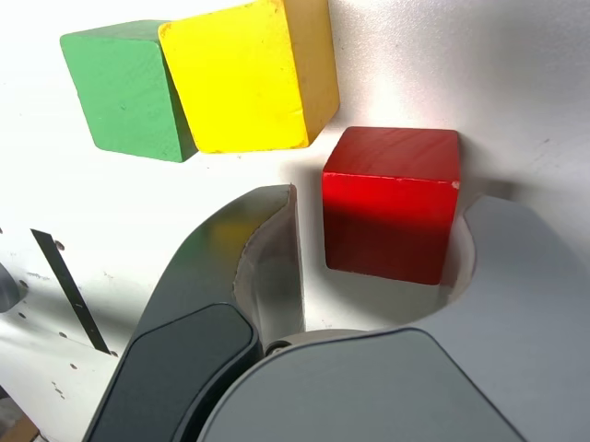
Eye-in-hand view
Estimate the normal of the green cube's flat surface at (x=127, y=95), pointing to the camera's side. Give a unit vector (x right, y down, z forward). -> [-0.32, 0.53, -0.78]
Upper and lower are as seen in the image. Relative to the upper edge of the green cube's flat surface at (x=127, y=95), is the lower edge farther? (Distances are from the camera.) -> yes
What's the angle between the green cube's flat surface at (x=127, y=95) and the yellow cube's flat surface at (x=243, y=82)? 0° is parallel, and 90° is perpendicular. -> 1°
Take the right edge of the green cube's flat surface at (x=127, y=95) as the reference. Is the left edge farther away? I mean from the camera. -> yes
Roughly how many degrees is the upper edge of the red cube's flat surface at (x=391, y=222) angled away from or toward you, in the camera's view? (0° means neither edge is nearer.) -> 30° toward
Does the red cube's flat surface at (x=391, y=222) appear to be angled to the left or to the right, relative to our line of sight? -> left
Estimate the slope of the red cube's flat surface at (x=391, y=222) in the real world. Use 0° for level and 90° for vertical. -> 5°
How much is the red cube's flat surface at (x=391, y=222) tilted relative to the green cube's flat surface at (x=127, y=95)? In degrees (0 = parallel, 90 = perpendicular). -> 3°
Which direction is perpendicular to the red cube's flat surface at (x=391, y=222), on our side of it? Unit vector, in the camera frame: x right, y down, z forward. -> [-0.36, 0.49, -0.80]
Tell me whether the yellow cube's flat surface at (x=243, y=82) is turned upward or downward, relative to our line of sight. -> down
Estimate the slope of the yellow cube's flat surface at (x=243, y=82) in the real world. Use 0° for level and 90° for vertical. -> 1°
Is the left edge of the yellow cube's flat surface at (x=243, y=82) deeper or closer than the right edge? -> deeper
